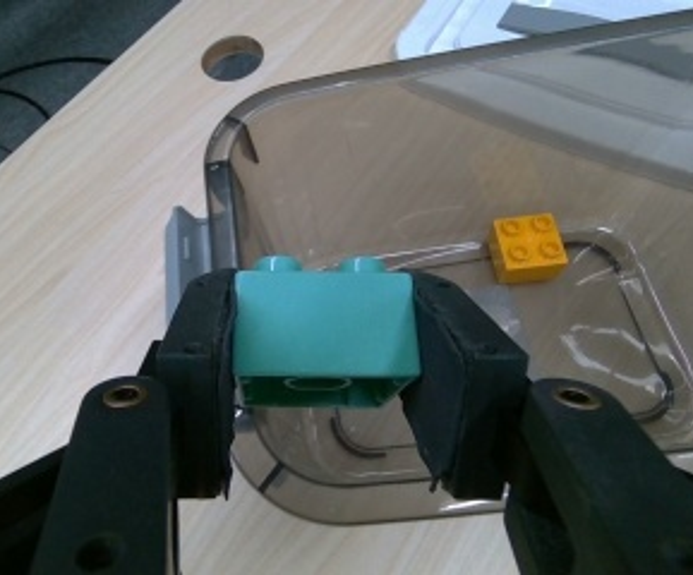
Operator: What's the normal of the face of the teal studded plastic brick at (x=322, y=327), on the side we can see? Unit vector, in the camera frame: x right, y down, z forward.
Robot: [0.12, -0.35, -0.93]
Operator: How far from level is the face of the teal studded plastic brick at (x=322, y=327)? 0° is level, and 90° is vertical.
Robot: 9 degrees
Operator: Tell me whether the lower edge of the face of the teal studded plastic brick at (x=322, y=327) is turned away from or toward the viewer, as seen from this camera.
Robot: toward
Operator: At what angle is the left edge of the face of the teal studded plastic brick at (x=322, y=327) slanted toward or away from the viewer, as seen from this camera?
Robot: toward by 5 degrees
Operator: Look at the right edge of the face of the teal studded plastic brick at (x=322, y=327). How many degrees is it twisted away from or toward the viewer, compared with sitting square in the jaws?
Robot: toward by 1 degree
